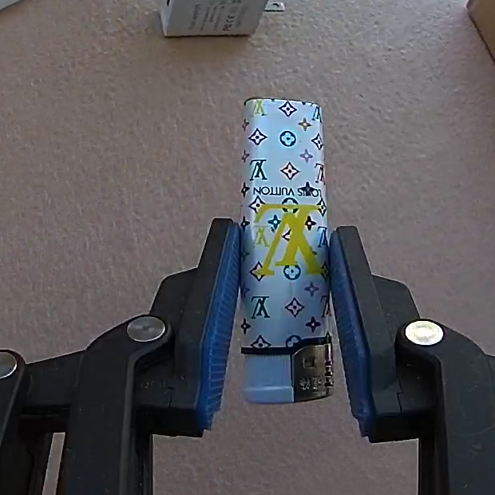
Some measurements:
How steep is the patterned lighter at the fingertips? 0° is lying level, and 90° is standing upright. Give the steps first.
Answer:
Ends: upper [280, 97]; lower [288, 402]
Axis, lower to upper (right, down, forward): [0.00, -0.99, 0.16]
Up: [0.25, -0.25, -0.94]
Result: 6°
